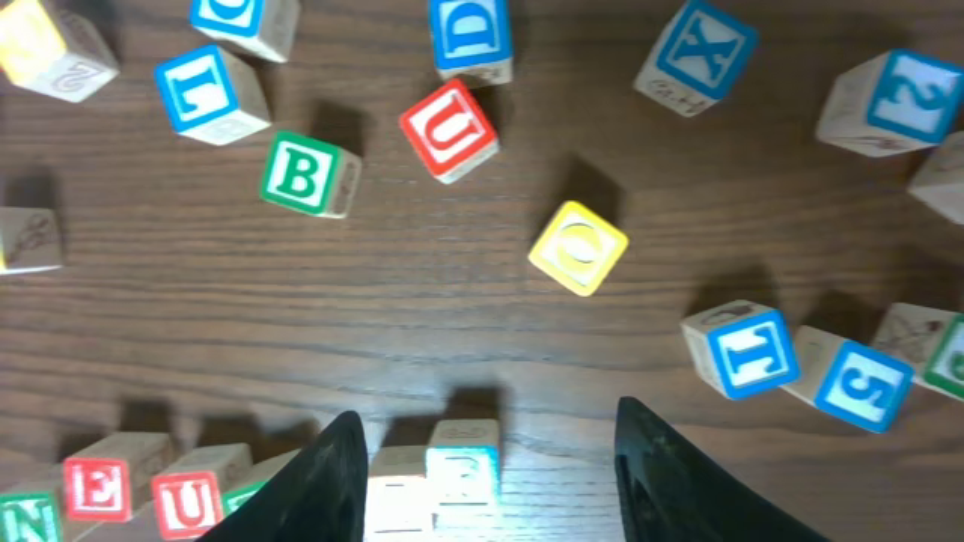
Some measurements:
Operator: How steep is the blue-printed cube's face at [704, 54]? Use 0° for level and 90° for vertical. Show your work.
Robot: Normal (right, down, forward): (-0.05, 0.08, -1.00)
Up: (-0.07, 0.07, -0.99)
Result: 1°
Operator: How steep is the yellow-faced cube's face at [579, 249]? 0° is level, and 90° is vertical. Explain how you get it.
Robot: Normal (right, down, forward): (-0.07, 0.08, -0.99)
Up: (-0.07, 0.07, -0.99)
Result: 0°
